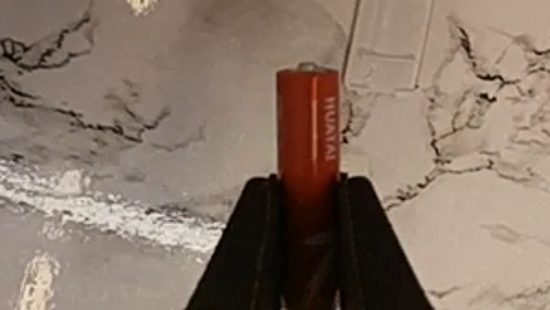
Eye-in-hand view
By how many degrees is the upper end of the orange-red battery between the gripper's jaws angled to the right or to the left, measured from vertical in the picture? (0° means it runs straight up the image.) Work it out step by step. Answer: Ends: upper (306, 65); lower (310, 309)
Result: Left by 1°
